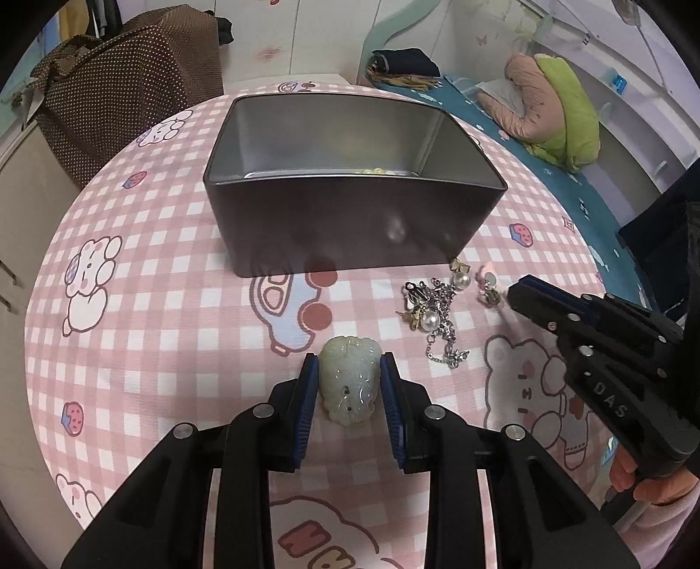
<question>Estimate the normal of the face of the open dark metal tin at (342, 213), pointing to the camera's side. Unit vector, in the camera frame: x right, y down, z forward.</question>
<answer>(0.17, 0.87, -0.47)</answer>
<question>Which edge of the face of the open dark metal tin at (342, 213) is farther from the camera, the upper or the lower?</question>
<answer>lower</answer>
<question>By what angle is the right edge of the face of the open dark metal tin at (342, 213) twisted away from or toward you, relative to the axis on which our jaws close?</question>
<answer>away by 10°</answer>
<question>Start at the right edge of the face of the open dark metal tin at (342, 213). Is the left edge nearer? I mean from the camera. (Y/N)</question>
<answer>Y</answer>
